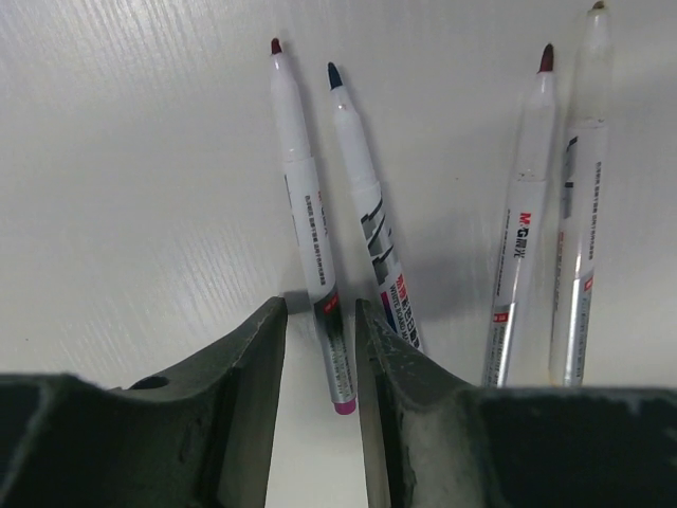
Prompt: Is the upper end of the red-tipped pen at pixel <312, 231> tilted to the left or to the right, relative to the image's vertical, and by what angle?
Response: 11 degrees left

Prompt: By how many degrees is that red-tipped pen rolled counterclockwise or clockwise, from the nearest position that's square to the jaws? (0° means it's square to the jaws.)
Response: 10 degrees CCW

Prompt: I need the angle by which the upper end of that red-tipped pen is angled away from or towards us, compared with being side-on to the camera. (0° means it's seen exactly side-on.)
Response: 20 degrees towards

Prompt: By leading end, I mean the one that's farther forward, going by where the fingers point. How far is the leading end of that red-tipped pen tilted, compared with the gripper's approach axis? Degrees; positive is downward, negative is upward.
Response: -61

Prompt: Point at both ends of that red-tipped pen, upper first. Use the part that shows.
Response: <274, 38> and <347, 414>

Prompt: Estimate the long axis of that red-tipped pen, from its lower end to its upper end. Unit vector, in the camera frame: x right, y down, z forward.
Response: x=-0.16, y=-0.92, z=-0.35

